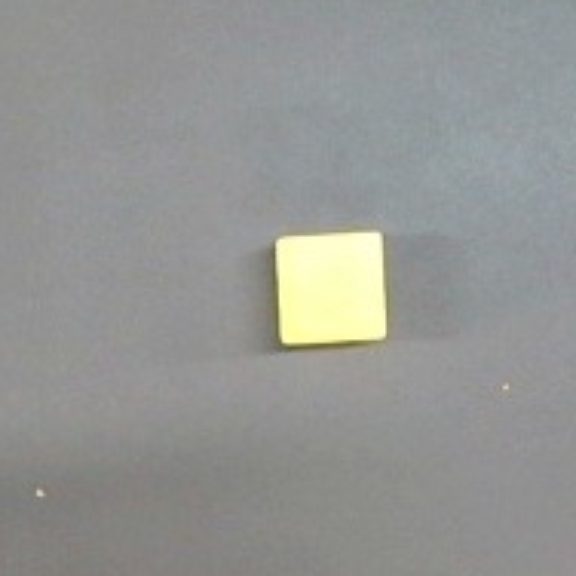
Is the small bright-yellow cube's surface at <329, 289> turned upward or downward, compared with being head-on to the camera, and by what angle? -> 2° down
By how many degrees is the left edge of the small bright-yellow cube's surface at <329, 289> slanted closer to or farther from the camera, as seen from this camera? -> 3° farther
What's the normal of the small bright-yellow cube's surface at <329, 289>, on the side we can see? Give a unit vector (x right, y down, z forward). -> x=-0.08, y=0.03, z=-1.00
